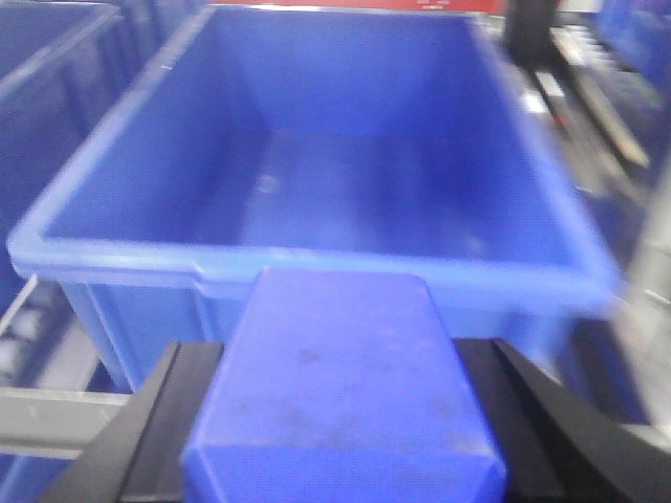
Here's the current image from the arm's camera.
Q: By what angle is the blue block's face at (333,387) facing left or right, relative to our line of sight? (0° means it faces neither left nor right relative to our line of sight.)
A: right by 2 degrees
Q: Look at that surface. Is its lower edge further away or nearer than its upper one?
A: nearer
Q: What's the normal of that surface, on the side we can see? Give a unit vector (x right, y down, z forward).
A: x=0.03, y=-0.90, z=-0.43
